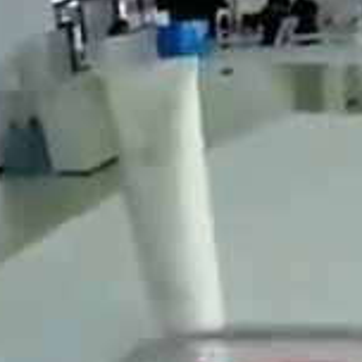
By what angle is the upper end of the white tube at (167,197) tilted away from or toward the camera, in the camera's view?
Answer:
Toward by 17°.
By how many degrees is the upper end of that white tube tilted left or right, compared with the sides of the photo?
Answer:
Left by 9°.
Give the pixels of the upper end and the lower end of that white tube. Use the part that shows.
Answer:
(149,62) and (192,333)
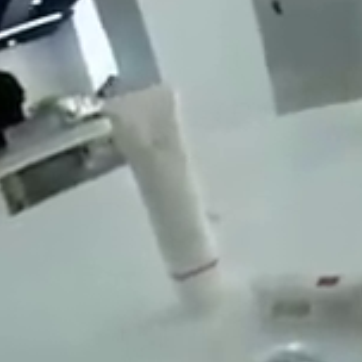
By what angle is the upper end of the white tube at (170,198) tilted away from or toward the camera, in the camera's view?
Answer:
Toward by 14°.
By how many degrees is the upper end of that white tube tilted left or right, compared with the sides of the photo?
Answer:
Left by 19°.
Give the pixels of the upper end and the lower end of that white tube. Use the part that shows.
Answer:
(134,92) and (206,305)
